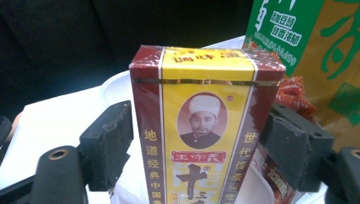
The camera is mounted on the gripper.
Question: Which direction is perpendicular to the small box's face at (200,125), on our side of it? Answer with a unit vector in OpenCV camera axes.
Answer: [0.01, 0.55, -0.84]

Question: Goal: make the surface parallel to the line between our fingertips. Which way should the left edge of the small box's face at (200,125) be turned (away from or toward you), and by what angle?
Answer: 0 degrees

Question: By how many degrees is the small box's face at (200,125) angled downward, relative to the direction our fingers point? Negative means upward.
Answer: 15

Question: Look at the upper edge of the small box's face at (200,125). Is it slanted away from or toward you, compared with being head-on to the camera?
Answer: toward

